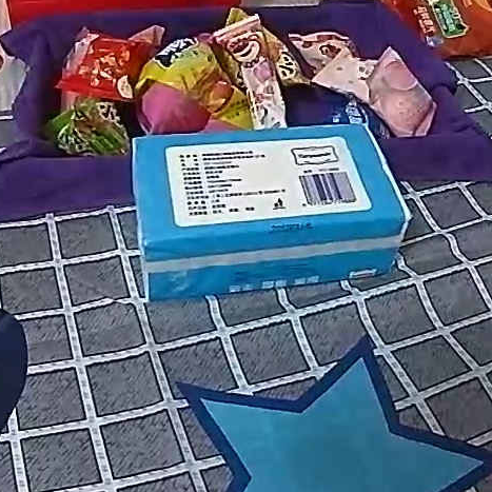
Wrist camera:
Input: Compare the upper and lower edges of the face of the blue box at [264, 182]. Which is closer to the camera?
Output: the lower edge
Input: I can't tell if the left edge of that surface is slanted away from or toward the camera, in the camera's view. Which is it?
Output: toward the camera
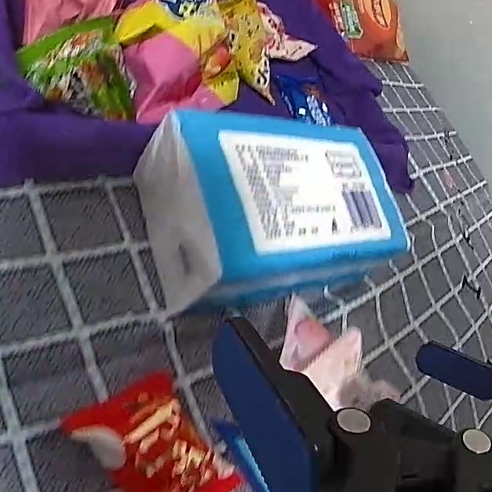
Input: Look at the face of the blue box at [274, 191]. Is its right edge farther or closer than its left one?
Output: farther
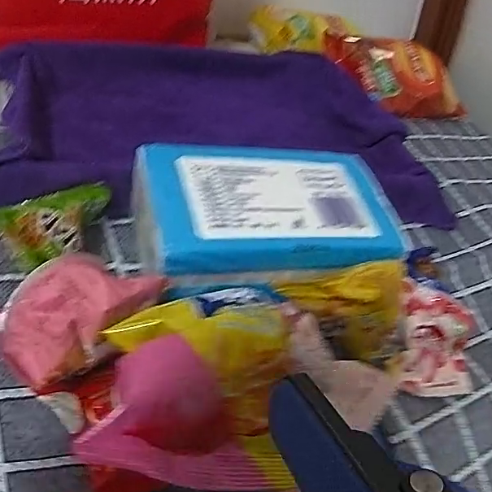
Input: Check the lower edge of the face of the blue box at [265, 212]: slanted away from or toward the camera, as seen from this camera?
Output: toward the camera
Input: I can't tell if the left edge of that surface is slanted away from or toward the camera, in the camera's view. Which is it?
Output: toward the camera
